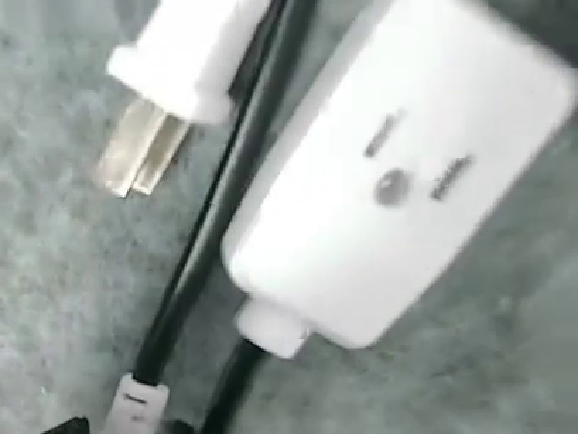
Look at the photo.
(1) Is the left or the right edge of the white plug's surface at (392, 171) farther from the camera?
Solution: Right.
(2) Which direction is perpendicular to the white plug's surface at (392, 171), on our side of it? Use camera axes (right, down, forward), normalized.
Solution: x=0.15, y=0.16, z=-0.98
